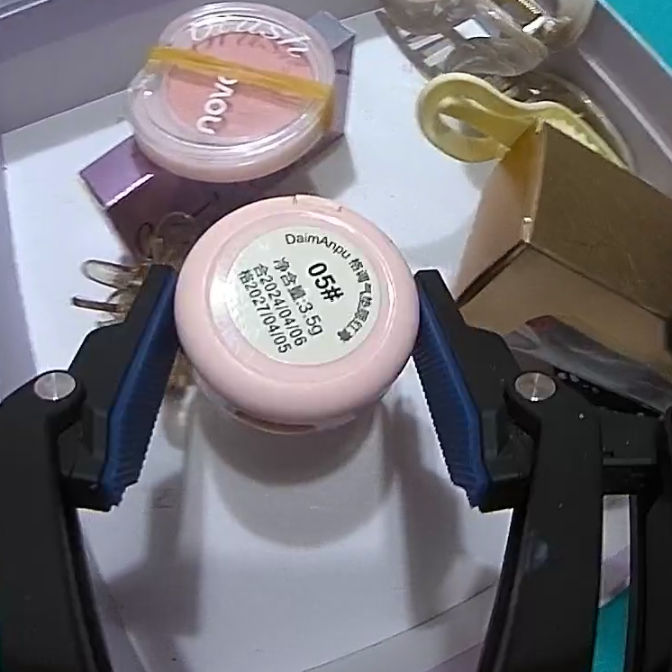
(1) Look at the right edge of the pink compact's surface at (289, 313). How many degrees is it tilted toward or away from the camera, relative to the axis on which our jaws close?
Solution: away by 3°
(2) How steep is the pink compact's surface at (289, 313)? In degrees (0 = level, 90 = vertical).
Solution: 7°
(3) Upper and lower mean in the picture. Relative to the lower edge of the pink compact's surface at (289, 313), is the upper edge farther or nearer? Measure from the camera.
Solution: farther
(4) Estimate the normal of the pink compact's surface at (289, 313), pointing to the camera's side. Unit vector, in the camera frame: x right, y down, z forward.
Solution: [0.14, -0.33, -0.93]
